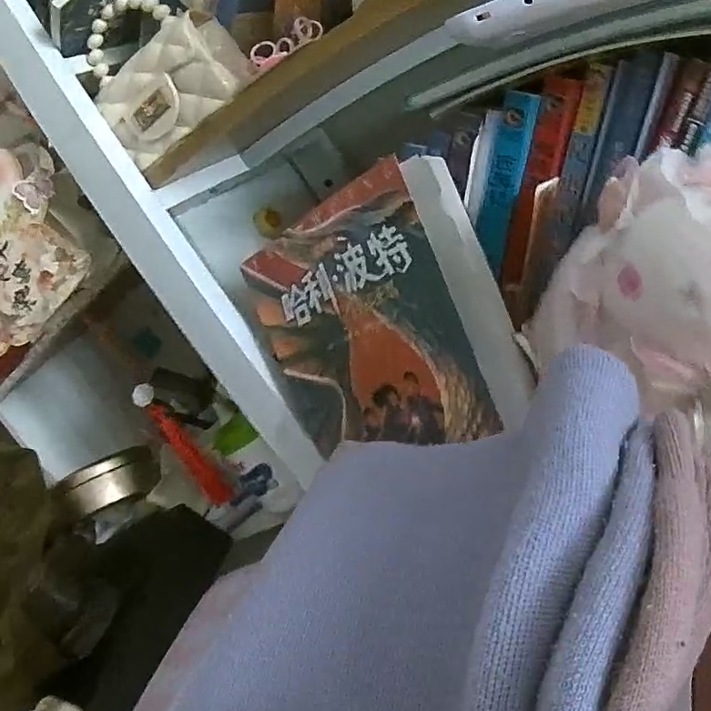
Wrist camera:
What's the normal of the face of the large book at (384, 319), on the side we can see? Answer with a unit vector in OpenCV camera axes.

(-0.67, 0.29, -0.69)

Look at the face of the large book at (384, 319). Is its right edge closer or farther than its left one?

Closer.

